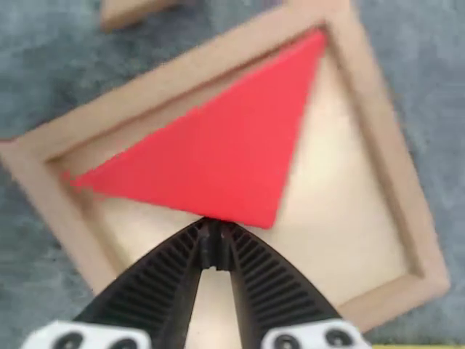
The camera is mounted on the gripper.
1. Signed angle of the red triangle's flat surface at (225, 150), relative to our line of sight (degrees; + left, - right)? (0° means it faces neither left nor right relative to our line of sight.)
-9
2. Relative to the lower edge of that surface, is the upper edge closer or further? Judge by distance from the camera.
closer
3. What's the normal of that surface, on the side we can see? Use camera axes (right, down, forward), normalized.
(0.17, 0.23, -0.96)
